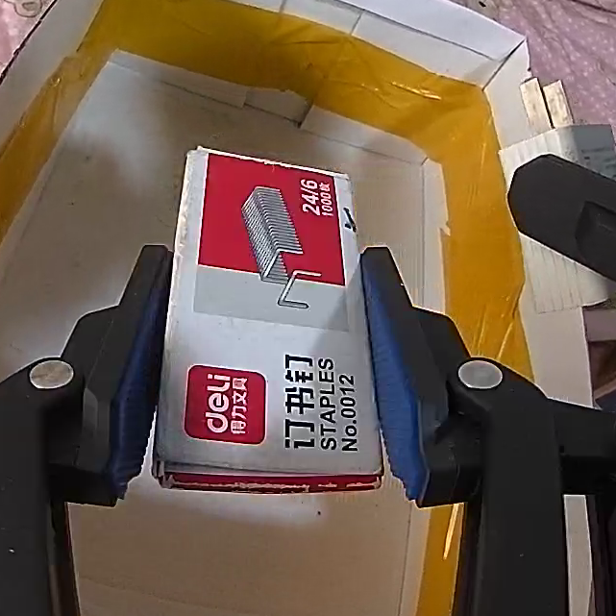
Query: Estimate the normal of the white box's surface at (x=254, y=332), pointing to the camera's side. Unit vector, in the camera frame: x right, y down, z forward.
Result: [0.28, -0.48, -0.83]
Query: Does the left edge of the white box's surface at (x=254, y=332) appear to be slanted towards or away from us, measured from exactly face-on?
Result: towards
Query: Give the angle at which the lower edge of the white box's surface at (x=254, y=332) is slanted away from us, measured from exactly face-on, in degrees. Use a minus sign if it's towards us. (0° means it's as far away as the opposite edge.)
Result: -27
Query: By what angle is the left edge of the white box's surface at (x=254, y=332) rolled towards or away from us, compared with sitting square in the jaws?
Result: towards by 12 deg
